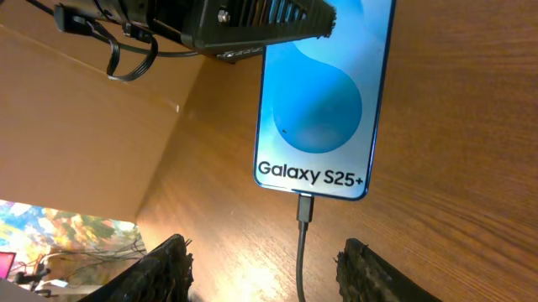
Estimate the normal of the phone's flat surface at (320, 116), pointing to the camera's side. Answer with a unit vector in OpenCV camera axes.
[-0.26, 0.11, -0.96]
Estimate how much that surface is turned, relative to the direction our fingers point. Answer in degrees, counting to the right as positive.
-16
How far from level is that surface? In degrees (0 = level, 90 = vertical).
42 deg
